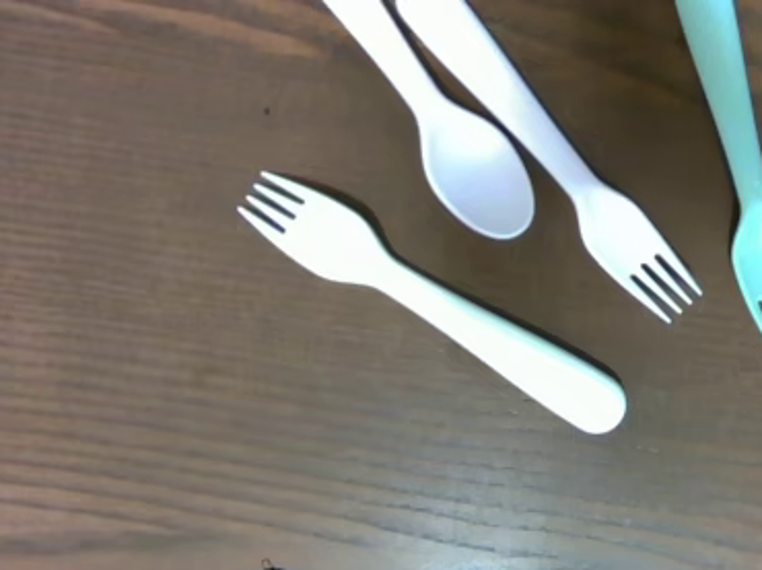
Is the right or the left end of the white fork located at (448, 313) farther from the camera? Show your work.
Ends: left (250, 190); right (621, 419)
Axis, right to left (right, down, forward): x=-0.82, y=-0.52, z=0.25
Result: The left end.
